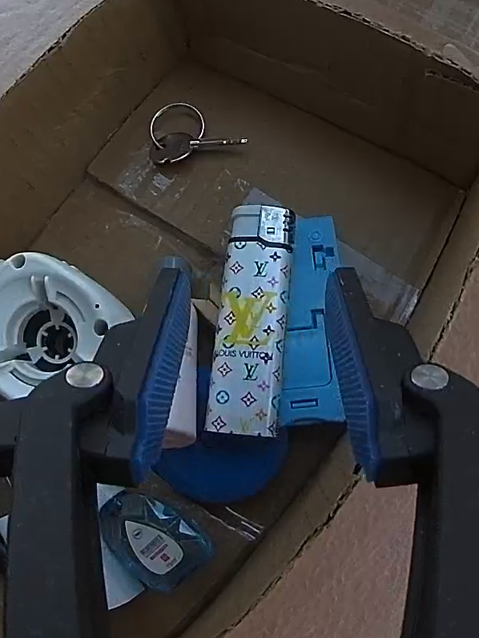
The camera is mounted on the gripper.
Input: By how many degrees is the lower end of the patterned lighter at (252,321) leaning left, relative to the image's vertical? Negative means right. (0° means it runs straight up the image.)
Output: 6
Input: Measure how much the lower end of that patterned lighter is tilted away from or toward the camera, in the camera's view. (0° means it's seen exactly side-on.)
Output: 15 deg toward
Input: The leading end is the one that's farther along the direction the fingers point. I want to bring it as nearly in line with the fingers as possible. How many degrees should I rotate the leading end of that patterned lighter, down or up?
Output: Turn it 41 deg down
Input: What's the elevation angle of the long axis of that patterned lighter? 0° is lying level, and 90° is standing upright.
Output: 4 deg
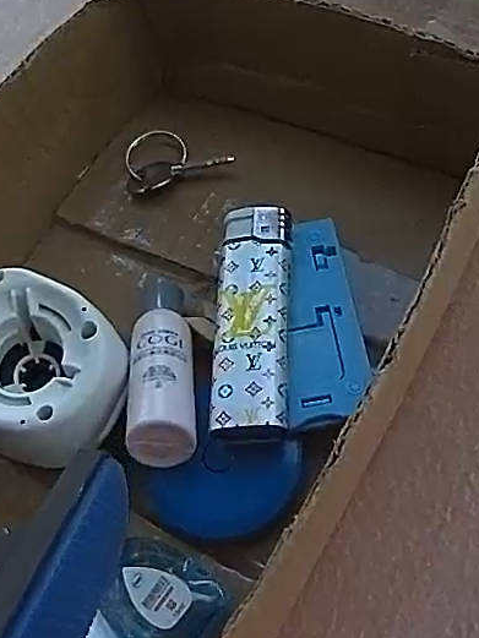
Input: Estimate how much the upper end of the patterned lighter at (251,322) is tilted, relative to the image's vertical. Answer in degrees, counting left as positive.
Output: -2
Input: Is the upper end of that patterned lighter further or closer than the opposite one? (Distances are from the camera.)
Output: Further
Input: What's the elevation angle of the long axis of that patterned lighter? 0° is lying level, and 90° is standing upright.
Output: 4 deg
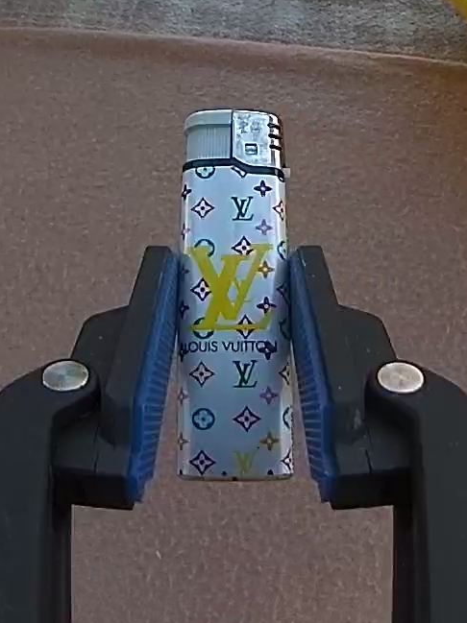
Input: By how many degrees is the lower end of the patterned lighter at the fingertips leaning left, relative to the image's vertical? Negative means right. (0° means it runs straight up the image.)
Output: 1
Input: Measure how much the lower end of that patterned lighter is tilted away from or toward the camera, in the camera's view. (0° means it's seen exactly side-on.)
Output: 6 deg toward
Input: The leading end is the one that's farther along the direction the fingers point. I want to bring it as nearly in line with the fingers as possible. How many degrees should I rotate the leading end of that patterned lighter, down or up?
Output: Turn it 52 deg down
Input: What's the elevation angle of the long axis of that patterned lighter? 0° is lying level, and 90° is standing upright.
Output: 12 deg
